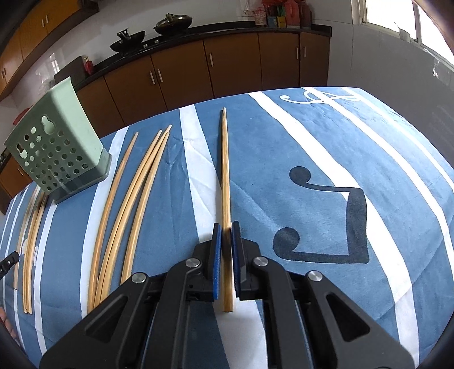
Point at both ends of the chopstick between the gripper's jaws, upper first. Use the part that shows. [224, 107] and [228, 312]
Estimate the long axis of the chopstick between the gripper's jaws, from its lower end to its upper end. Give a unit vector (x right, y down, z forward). [-0.02, -0.76, 0.65]
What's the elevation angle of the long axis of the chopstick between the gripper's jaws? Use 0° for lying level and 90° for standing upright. 0 deg
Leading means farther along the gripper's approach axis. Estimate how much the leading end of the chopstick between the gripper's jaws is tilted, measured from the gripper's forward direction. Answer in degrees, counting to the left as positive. 1
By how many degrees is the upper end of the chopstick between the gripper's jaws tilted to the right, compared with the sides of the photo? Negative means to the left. -1
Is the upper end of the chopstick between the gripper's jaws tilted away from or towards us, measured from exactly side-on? Away
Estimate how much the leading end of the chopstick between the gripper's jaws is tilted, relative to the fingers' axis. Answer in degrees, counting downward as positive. -35
